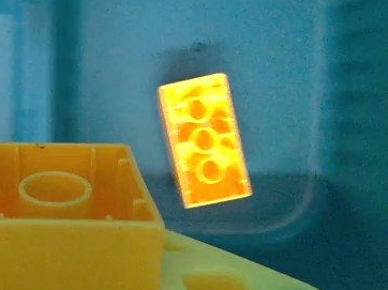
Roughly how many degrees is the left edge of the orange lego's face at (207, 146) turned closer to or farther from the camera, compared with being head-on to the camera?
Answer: Closer to the camera by 14 degrees
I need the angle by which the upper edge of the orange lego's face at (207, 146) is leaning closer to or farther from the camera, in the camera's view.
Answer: Closer to the camera by 9 degrees
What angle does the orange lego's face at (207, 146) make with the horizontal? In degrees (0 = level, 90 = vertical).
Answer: 3 degrees
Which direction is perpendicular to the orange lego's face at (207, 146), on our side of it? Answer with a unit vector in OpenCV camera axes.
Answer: [0.21, 0.15, -0.97]
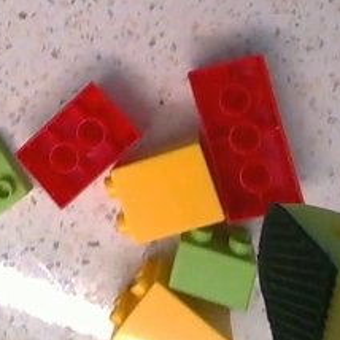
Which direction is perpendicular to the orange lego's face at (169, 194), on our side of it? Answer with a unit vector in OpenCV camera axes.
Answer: [-0.05, 0.19, -0.98]
